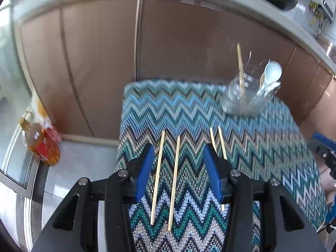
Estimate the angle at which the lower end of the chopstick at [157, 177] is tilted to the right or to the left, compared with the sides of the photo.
left by 7 deg
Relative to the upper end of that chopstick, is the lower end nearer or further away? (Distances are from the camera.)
nearer
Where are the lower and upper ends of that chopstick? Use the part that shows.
[151, 225] and [163, 129]
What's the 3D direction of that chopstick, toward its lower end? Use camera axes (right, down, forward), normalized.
(-0.10, 0.77, -0.63)
